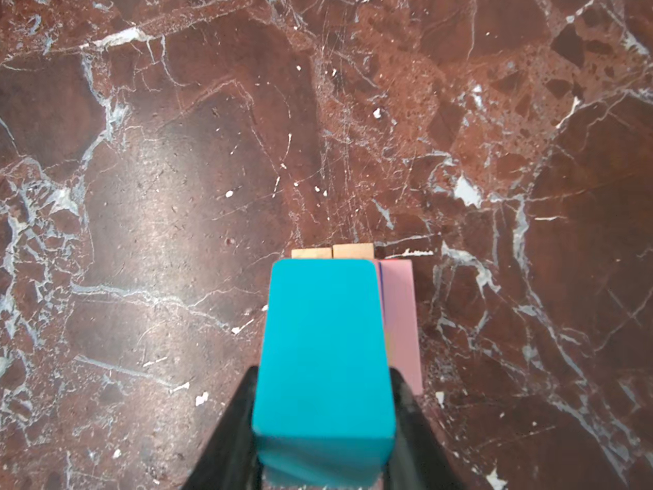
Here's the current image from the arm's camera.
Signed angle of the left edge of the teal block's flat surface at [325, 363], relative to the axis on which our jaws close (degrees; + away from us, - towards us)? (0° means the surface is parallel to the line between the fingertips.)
0
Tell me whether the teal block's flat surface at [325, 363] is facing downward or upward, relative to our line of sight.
upward
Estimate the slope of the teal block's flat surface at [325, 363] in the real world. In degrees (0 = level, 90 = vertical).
40°
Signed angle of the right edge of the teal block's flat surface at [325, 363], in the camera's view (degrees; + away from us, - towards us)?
1
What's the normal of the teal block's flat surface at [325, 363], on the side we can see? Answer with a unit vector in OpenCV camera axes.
(0.02, -0.68, -0.73)
